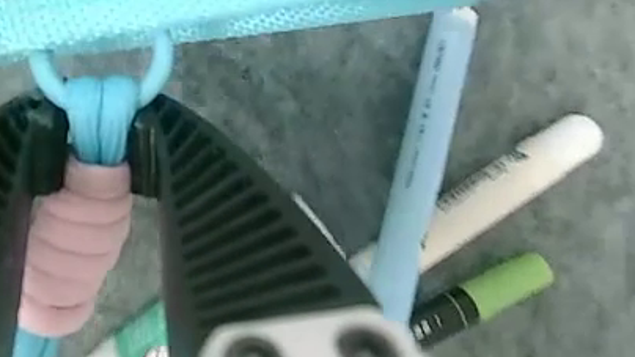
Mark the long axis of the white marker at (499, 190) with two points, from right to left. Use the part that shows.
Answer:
(593, 120) and (410, 256)
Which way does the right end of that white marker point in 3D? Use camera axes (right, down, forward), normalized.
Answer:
x=0.80, y=-0.59, z=0.09
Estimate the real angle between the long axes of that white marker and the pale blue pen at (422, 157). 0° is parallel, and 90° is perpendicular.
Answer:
38 degrees
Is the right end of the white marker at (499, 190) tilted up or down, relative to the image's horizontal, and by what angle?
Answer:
up by 37 degrees
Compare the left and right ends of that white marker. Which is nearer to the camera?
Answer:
the left end
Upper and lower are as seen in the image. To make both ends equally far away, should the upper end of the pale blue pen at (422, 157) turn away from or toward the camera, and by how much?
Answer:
0 degrees
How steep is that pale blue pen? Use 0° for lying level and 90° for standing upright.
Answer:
7 degrees
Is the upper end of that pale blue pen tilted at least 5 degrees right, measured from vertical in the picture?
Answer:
yep
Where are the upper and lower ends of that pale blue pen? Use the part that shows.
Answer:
(462, 5) and (381, 315)
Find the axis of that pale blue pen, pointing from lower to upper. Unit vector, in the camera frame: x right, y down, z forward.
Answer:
x=0.29, y=-0.95, z=-0.08
